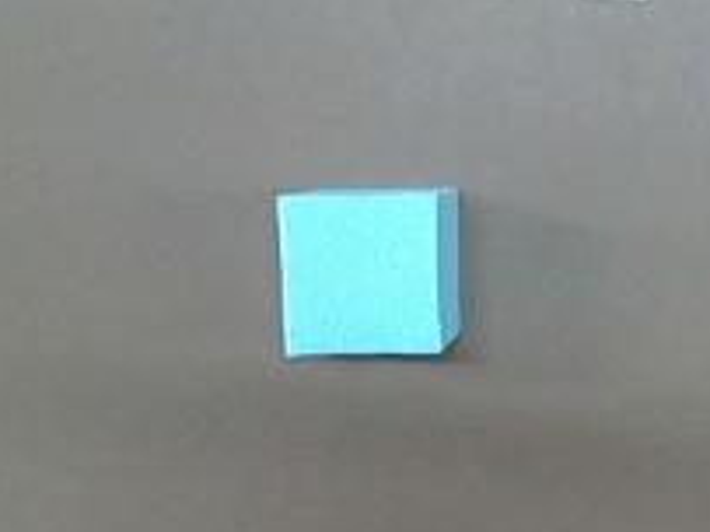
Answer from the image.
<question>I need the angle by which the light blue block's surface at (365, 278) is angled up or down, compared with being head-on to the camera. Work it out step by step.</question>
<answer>Normal (right, down, forward): x=-0.17, y=0.04, z=-0.99
Result: 3 deg down</answer>
